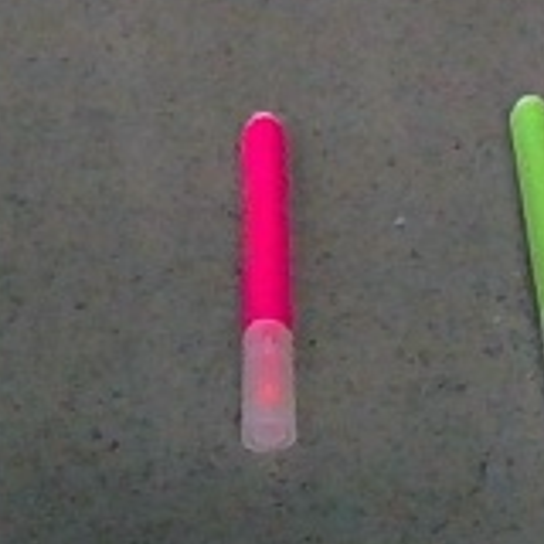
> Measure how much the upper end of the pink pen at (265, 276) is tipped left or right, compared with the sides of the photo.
1 degree left
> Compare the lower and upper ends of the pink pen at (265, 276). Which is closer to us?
lower
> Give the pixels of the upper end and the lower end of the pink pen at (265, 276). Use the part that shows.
(262, 113) and (269, 450)
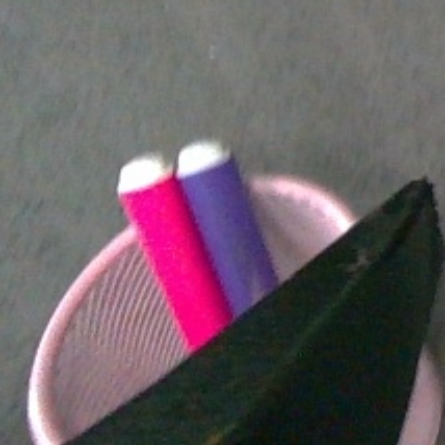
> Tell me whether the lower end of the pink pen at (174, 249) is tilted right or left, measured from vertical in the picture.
right
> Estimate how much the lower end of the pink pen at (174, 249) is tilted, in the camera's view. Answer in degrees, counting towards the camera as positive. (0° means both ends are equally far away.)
-19
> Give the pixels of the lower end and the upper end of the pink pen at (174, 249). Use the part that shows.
(213, 340) and (136, 158)
